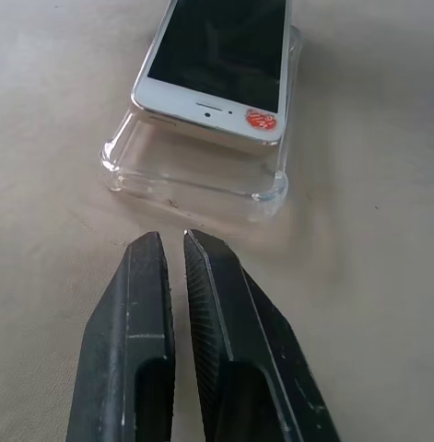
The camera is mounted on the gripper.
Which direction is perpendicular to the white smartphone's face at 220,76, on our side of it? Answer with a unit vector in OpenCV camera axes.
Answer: [0.25, -0.51, -0.82]
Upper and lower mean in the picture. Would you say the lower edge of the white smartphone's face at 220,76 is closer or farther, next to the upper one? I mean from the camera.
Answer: Closer.
